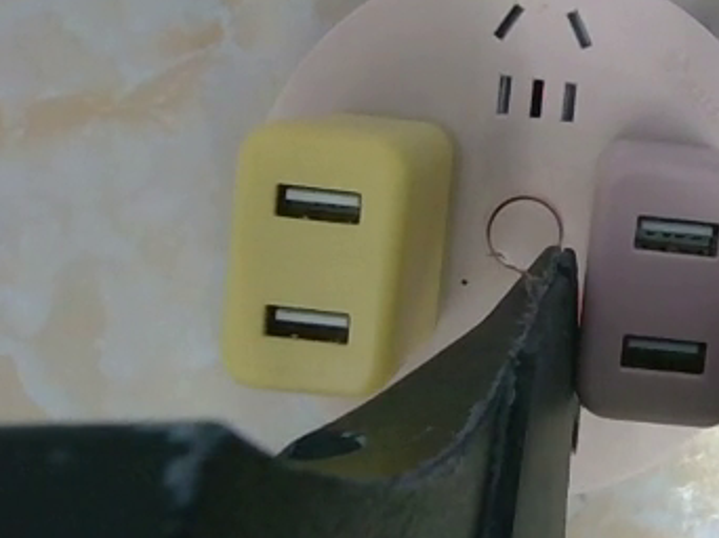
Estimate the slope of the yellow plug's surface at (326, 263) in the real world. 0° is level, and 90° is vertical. 5°
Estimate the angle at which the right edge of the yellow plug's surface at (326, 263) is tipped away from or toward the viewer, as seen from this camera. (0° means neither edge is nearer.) toward by 16°
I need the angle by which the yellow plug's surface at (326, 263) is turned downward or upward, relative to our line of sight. down by 7°
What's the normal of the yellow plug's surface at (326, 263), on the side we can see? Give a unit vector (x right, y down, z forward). [-0.24, 0.12, -0.96]
